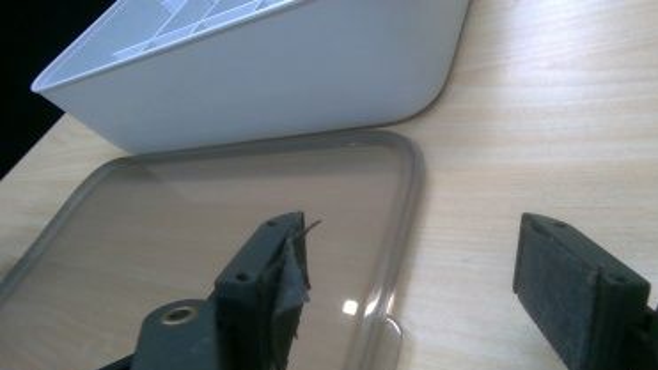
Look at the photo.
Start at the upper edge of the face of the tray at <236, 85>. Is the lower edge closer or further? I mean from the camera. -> further
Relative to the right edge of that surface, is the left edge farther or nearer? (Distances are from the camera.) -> farther
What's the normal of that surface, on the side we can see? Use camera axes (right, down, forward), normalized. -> [-0.28, 0.84, -0.46]
